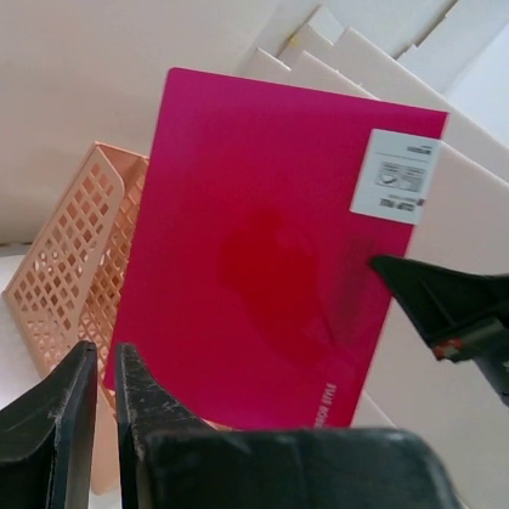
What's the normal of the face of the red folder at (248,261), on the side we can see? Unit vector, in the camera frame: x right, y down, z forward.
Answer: [0.03, 0.04, -1.00]
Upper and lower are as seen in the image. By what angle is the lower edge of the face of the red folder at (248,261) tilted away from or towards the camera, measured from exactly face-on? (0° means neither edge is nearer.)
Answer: Away from the camera by 3 deg
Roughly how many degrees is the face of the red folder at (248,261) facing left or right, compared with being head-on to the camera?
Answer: Right by 1 deg
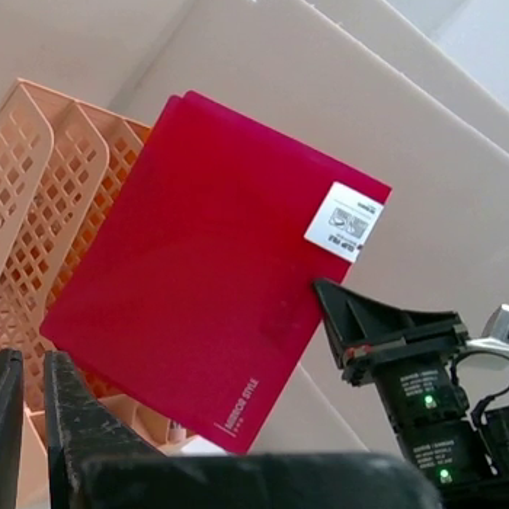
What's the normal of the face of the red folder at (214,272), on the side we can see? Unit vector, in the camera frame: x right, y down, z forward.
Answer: [0.09, -0.18, -0.98]
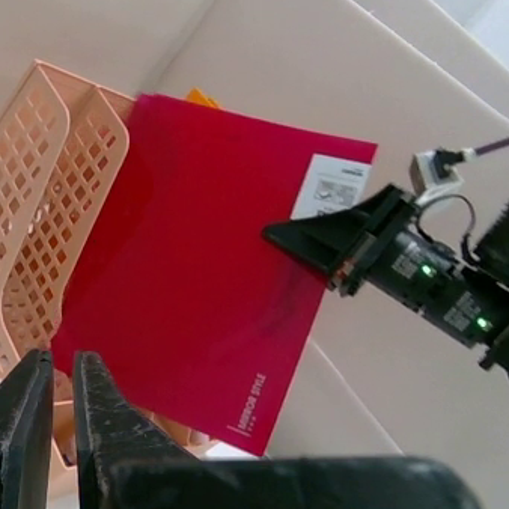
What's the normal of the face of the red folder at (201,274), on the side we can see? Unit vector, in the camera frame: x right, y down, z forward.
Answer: [-0.09, -0.22, -0.97]
